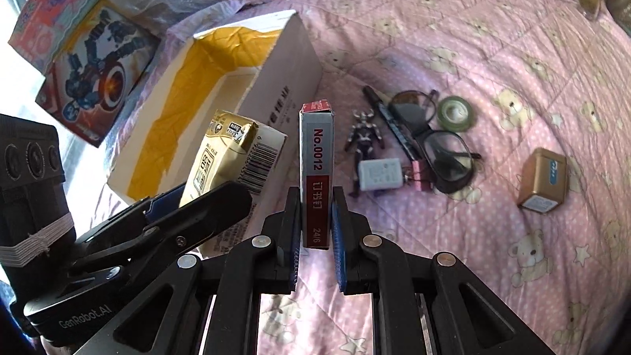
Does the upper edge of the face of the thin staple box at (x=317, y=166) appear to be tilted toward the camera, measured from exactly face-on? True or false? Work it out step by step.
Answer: Normal (right, down, forward): x=0.06, y=0.39, z=-0.92
Result: true
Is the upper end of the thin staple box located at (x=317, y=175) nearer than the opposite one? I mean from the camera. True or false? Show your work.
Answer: Ends: upper (x=317, y=100); lower (x=317, y=250)
Axis, lower to upper (right, down, forward): x=0.00, y=-0.92, z=-0.39
Result: true
